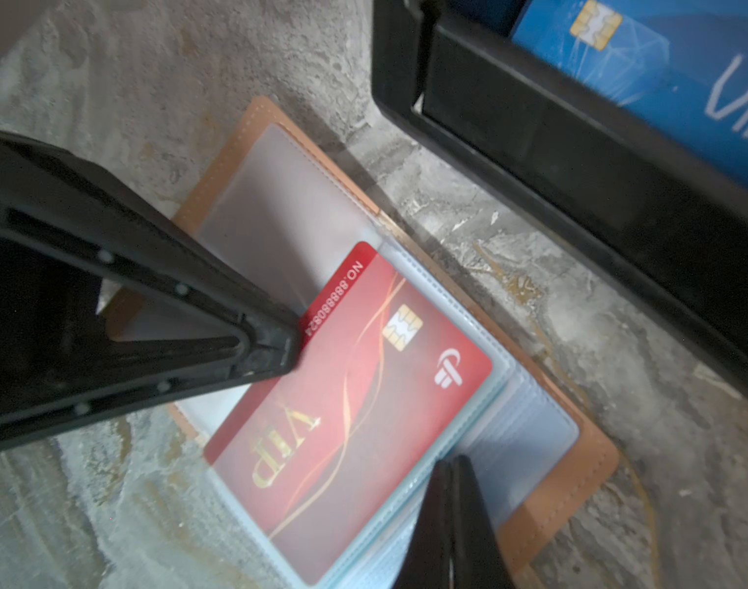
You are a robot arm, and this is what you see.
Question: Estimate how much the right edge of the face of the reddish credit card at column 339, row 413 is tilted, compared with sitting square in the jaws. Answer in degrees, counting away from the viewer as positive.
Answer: -12

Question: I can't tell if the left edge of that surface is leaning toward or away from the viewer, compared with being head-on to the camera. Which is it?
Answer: away from the viewer

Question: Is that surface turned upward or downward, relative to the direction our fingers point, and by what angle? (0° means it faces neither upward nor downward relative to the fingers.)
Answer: upward by 29°

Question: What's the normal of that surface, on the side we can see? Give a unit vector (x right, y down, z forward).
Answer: x=-0.41, y=-0.02, z=-0.91

